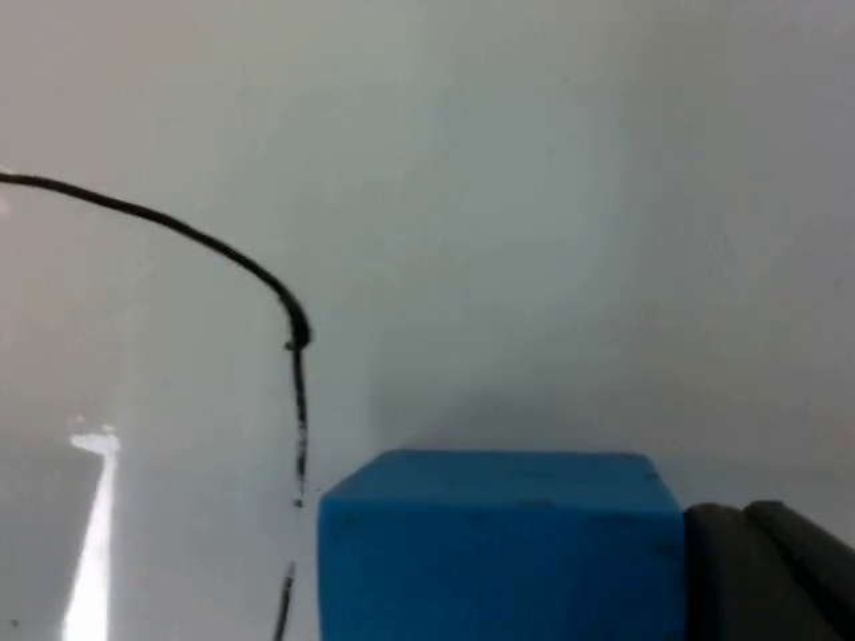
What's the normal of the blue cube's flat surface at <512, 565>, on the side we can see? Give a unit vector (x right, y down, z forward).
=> [-0.16, -0.11, -0.98]
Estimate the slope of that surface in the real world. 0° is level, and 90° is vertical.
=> 5 deg
